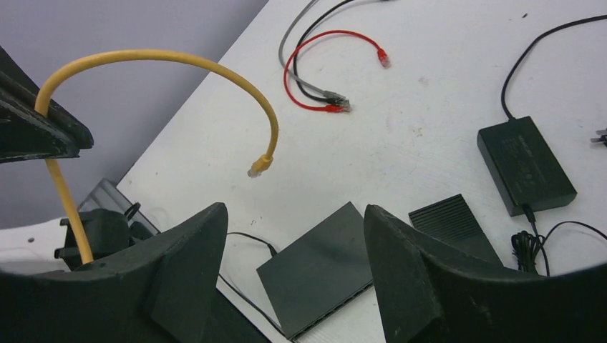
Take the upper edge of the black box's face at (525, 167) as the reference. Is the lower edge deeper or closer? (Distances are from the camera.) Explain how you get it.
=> Normal (right, down, forward): x=-0.38, y=-0.45, z=-0.81
Result: closer
